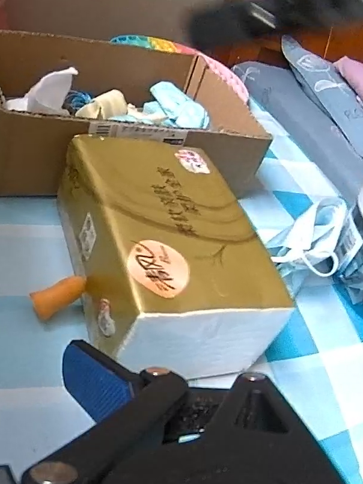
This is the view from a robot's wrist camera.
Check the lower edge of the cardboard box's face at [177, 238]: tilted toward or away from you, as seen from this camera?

Toward.

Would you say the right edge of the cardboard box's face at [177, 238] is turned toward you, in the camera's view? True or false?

False.

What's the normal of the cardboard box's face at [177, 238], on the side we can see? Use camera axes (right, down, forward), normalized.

x=0.38, y=-0.70, z=-0.61

